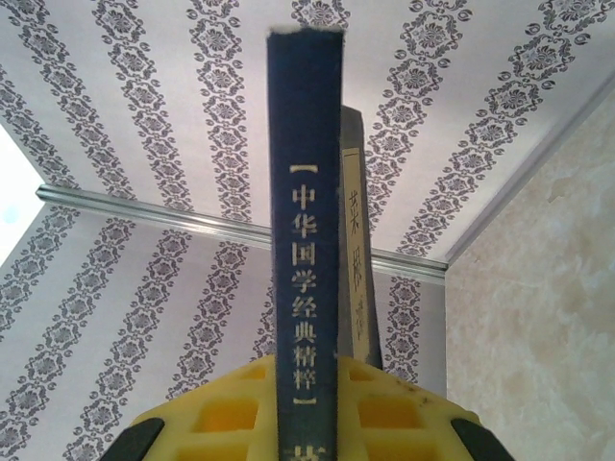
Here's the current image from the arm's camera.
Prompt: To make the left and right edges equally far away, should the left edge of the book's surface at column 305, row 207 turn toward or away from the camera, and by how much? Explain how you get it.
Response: Normal (right, down, forward): [-0.06, 0.19, -0.98]
Result: Turn it toward the camera by 4 degrees.

